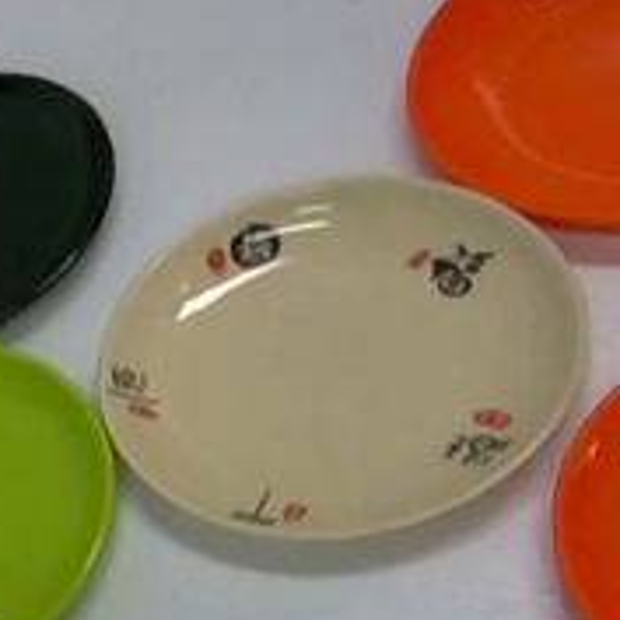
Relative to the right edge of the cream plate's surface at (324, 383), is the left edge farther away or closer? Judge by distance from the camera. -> farther away
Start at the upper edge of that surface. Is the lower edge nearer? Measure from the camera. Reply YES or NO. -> YES
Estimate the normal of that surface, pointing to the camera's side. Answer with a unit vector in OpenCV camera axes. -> x=-0.15, y=-0.56, z=-0.82
